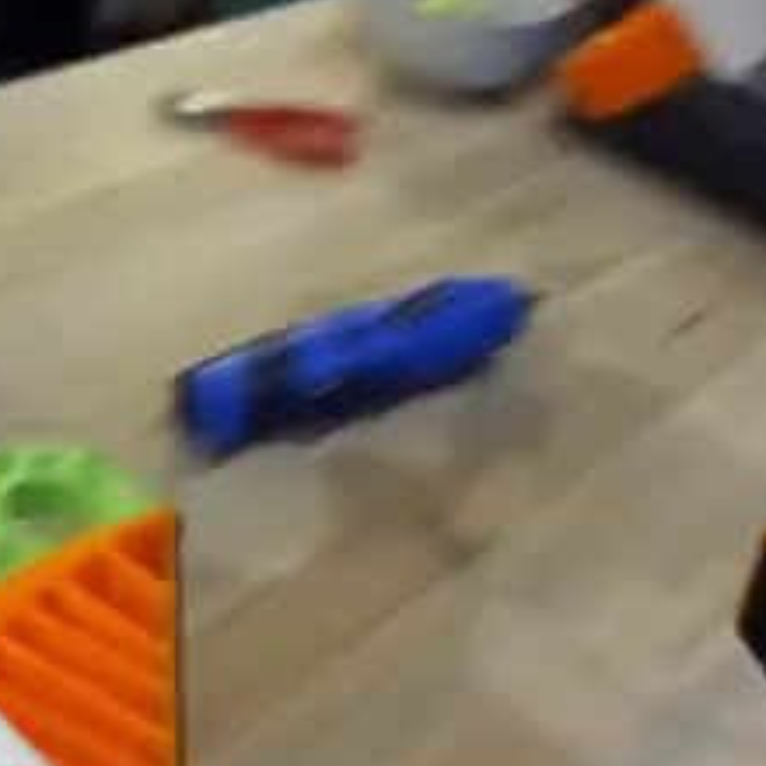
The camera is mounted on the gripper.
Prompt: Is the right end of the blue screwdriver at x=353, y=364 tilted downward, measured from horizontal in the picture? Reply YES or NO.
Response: NO

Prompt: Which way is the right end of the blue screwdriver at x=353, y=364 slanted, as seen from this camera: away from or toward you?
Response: Away from me.

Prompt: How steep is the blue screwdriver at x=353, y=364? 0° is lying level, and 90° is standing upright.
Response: 3 deg.

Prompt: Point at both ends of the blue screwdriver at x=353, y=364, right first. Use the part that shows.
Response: x=538, y=302 and x=178, y=422

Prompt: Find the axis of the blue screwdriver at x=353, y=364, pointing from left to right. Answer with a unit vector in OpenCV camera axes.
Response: x=0.77, y=-0.26, z=0.58

